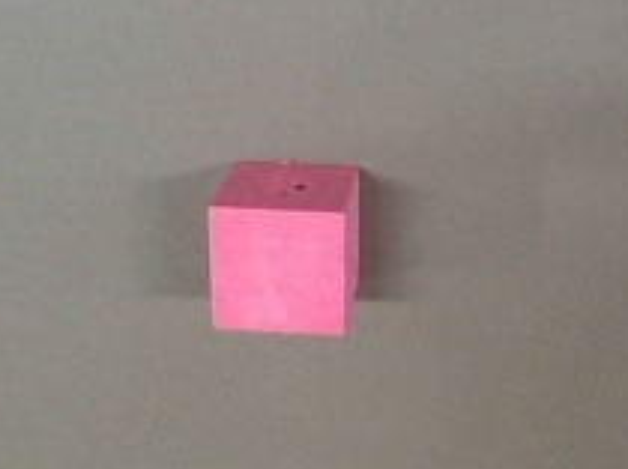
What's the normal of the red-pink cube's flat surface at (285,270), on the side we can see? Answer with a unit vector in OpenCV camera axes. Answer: [-0.15, 0.38, -0.91]
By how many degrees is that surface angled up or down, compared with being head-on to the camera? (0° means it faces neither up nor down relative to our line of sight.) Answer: 25° down
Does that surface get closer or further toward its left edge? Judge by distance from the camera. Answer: further
